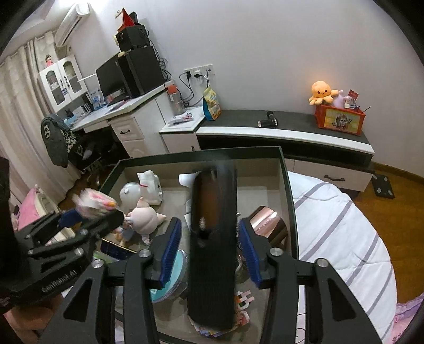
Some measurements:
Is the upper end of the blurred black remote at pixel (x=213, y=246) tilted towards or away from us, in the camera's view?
away
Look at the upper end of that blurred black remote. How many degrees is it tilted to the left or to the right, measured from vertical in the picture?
1 degree right
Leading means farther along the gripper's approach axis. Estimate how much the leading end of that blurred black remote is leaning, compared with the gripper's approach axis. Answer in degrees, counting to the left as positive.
-2
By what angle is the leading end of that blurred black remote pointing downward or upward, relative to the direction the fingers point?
36 degrees up
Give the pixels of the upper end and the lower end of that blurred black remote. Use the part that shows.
(x=214, y=159) and (x=210, y=330)
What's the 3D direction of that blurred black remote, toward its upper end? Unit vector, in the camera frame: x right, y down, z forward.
[0.02, -0.74, 0.68]
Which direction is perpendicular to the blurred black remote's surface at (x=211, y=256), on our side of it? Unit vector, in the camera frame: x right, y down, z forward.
[-0.07, -0.68, -0.73]
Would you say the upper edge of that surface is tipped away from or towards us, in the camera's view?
away
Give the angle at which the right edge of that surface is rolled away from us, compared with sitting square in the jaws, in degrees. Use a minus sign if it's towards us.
-5
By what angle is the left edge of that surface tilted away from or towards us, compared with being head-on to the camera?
4 degrees away
